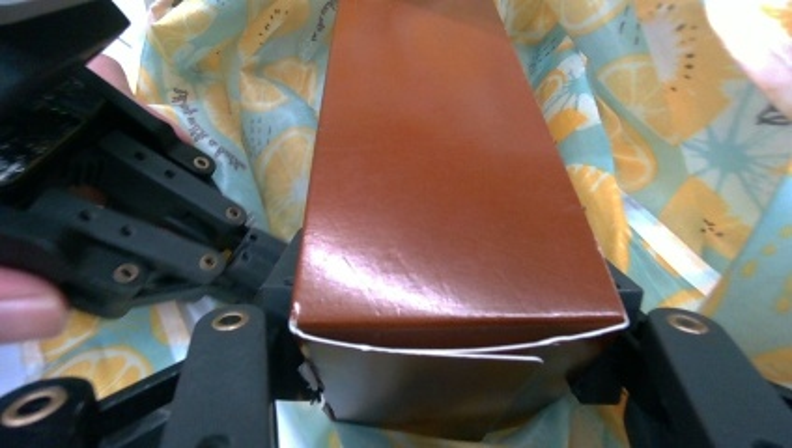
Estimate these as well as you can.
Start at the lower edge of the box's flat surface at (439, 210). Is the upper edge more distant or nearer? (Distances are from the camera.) more distant
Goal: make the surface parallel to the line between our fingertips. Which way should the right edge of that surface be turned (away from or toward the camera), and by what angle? turn it 1 deg toward the camera
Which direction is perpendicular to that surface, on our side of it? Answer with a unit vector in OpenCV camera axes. [0.02, -0.62, -0.79]
